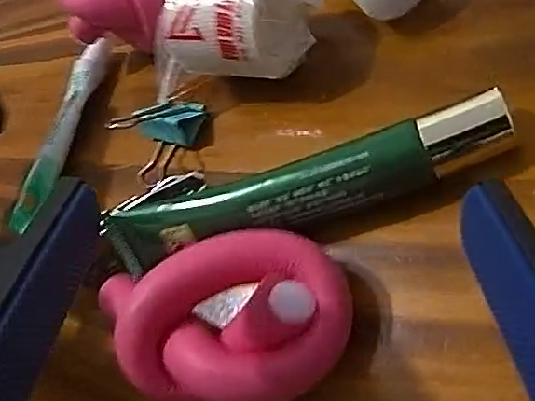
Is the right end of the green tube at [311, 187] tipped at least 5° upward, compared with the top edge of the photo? yep
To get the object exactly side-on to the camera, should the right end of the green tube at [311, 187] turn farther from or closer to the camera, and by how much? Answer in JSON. {"turn": "farther", "degrees": 19}
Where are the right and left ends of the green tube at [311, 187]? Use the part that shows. [512, 122] and [105, 239]
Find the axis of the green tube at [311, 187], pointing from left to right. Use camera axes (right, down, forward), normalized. x=0.90, y=-0.25, z=-0.36
